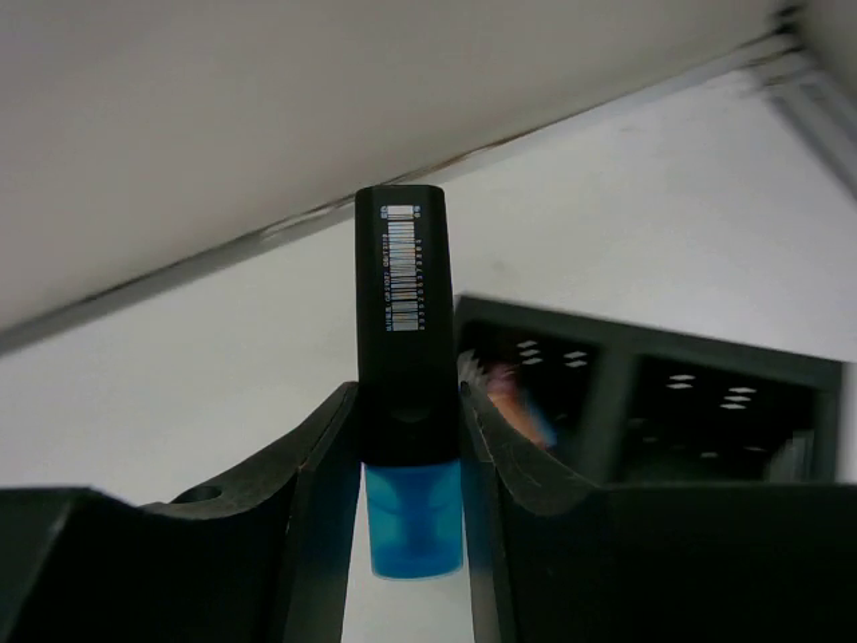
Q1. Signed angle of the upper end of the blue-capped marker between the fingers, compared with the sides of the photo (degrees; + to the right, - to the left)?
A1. -4

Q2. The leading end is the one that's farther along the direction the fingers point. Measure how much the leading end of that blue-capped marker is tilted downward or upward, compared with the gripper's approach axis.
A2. 41° upward

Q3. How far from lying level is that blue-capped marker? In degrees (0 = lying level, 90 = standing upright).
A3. 29°

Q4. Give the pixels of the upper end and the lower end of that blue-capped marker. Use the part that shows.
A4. (394,186) and (420,577)

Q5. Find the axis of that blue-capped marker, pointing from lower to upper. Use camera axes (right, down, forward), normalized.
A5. x=-0.06, y=-1.00, z=-0.01

